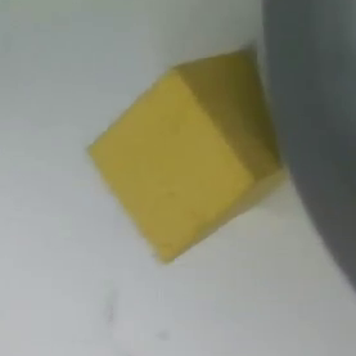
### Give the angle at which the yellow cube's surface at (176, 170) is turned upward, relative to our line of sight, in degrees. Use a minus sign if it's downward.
-12

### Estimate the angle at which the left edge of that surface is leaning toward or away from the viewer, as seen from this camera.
31 degrees away.

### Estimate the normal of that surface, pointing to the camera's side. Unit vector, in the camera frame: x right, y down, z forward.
(-0.50, 0.19, -0.84)

